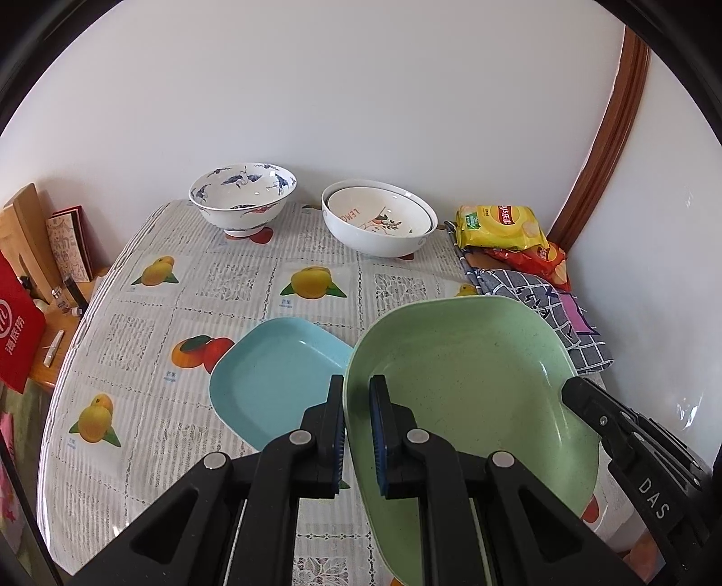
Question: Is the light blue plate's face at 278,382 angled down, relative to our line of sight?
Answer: Nope

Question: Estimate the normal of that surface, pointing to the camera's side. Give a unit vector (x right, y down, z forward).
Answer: x=0.22, y=-0.62, z=-0.76

